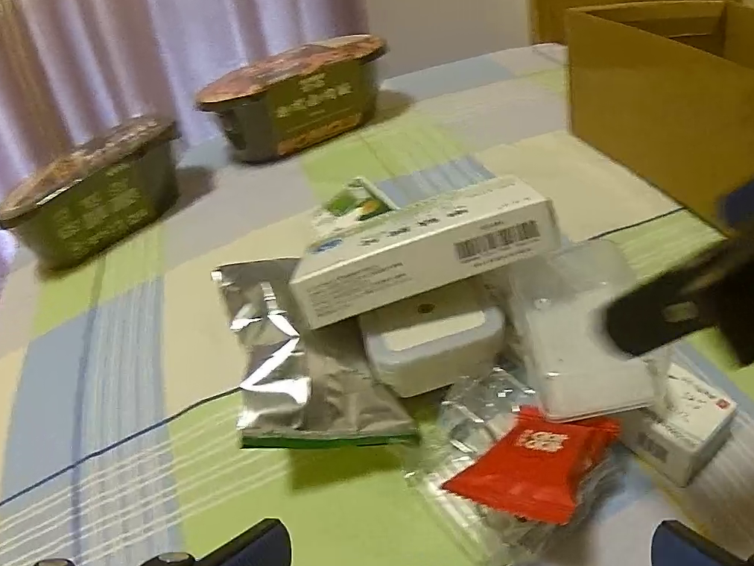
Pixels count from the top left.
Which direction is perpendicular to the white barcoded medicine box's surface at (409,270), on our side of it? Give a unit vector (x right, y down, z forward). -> [0.04, 0.35, -0.94]
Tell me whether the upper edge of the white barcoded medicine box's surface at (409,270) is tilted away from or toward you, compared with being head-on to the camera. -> toward
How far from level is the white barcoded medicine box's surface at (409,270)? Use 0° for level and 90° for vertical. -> 74°
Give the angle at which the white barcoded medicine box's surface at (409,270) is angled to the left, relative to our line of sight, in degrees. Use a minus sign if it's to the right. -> -6
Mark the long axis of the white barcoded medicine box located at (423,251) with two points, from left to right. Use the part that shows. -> (296,302) and (551,205)
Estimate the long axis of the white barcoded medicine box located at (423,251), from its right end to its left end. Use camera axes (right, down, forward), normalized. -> [-0.93, 0.37, 0.03]
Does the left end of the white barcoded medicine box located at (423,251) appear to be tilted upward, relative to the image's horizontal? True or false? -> false
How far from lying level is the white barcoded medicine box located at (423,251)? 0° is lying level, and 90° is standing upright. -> 7°
